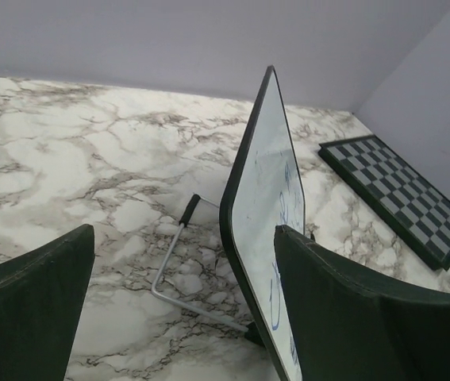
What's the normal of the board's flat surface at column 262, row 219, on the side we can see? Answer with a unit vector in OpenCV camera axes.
(0.93, -0.14, -0.34)
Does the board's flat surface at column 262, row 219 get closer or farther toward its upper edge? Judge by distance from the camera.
Farther
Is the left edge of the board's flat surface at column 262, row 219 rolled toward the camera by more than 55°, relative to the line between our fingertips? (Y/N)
Y
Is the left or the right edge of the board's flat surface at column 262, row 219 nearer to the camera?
The left edge
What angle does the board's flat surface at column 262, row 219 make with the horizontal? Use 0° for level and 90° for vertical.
43°
